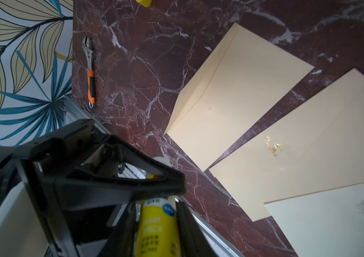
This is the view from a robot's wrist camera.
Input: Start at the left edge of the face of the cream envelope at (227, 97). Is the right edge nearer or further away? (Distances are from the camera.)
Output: nearer
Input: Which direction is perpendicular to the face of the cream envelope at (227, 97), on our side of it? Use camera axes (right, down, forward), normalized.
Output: x=-0.45, y=0.23, z=-0.86
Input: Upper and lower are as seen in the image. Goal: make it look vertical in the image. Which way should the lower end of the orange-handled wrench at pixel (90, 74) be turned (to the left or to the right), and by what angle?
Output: turn it to the left by 3°
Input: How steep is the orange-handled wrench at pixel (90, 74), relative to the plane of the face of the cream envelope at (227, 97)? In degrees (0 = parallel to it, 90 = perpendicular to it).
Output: 1°
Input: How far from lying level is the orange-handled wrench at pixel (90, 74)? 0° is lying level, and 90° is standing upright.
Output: 1°
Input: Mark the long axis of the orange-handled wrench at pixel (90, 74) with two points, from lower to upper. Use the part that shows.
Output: (92, 108) and (88, 36)
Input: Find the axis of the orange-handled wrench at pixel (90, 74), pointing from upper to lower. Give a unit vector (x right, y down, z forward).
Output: x=-0.13, y=0.94, z=0.30
